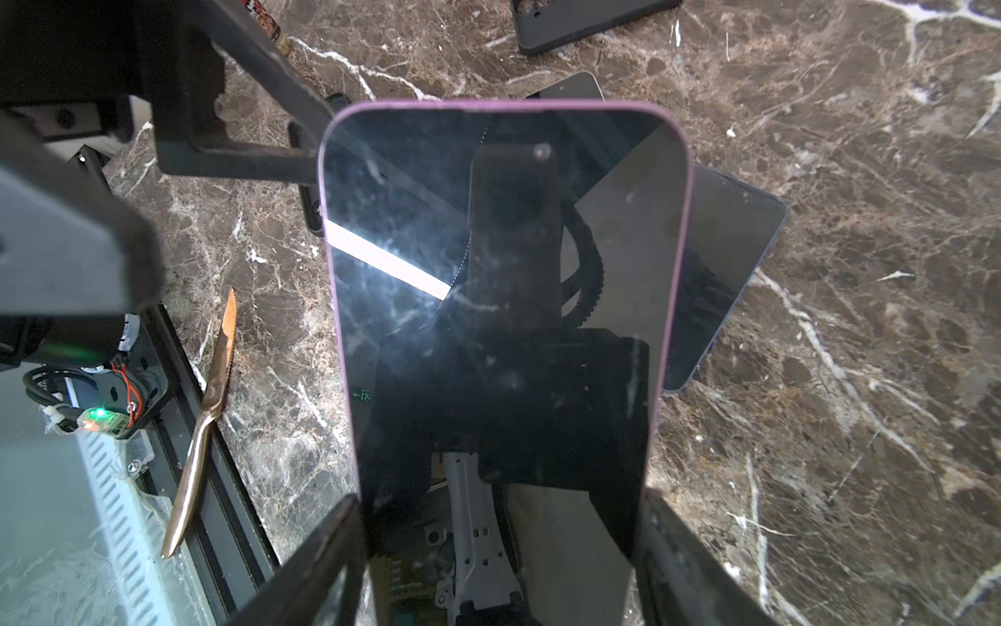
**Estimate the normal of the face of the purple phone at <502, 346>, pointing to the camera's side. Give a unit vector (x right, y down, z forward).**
(-0.02, 0.29, -0.96)

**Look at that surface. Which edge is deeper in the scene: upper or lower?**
Lower.

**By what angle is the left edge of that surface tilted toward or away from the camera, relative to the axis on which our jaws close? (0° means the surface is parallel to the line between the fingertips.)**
Away by 2°.

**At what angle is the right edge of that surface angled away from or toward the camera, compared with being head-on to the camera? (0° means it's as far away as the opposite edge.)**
Toward by 1°.

